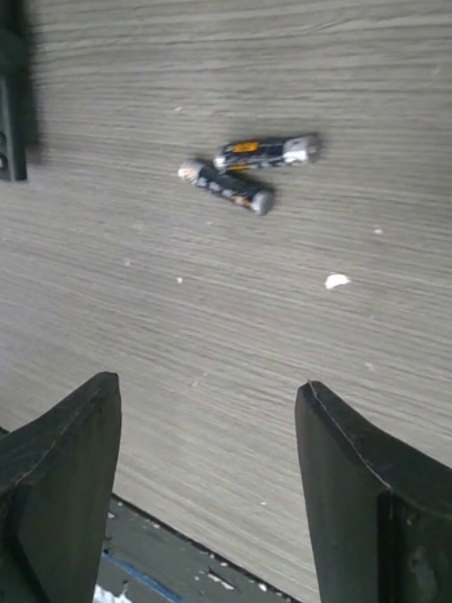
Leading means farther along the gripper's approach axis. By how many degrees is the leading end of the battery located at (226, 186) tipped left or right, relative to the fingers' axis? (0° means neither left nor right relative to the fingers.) 54 degrees left
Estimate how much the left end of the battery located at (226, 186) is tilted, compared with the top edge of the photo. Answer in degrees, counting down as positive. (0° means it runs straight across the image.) -23
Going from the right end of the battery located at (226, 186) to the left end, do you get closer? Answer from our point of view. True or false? False
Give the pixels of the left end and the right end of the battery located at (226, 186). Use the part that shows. (180, 166) and (272, 205)
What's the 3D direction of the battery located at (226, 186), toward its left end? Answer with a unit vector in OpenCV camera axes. (-0.81, -0.43, 0.40)
